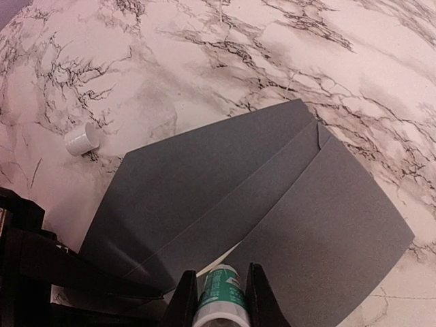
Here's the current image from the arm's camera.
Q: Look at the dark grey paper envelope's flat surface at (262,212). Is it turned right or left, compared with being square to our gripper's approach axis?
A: left
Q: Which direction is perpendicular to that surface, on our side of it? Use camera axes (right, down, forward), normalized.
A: (-0.11, -0.28, -0.95)
